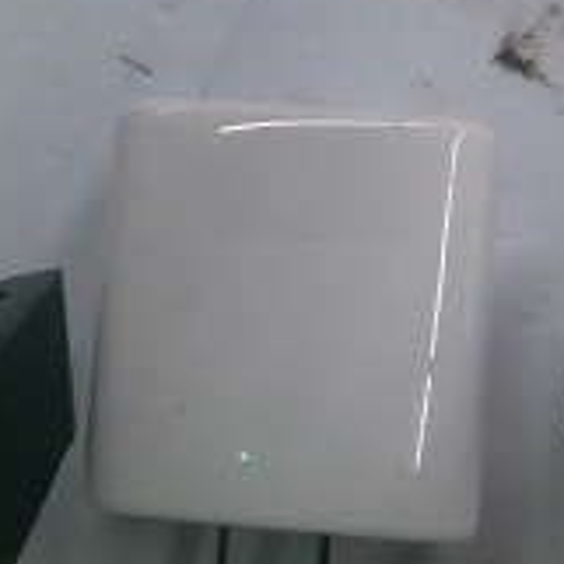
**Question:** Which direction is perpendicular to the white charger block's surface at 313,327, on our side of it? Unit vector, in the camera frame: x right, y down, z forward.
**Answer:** [0.00, -0.10, -1.00]

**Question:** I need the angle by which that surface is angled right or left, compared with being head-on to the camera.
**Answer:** 3 degrees right

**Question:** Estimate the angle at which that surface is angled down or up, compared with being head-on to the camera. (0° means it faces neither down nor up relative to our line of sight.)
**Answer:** 2 degrees up

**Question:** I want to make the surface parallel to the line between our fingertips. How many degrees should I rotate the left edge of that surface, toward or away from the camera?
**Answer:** turn it 2 degrees toward the camera

